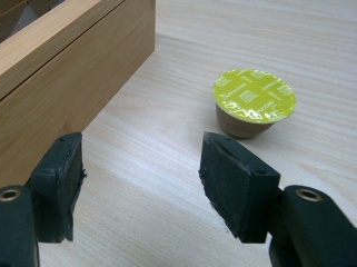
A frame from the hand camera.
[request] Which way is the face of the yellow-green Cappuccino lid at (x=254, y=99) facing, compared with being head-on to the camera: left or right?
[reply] right
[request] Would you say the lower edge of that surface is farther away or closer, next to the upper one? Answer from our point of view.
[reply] closer
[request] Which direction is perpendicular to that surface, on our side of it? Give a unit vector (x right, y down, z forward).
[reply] (0.08, -0.60, -0.80)
